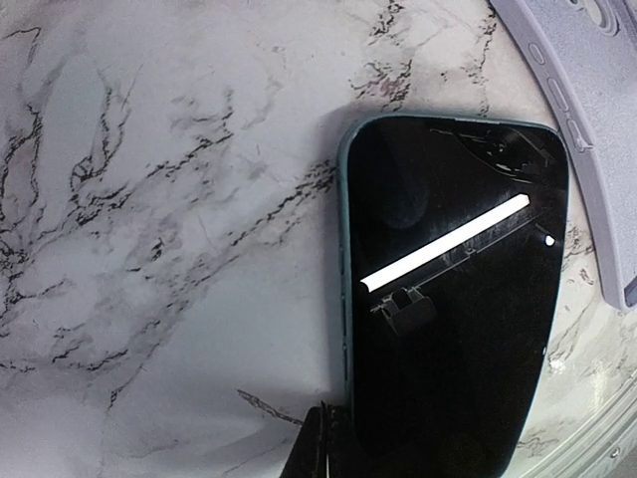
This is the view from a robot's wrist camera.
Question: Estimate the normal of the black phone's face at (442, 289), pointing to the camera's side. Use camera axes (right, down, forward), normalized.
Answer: x=0.12, y=0.16, z=-0.98

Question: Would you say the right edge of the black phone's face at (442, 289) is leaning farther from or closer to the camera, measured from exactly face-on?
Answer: Farther from the camera.

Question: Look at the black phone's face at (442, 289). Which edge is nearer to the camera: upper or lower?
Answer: The upper edge.

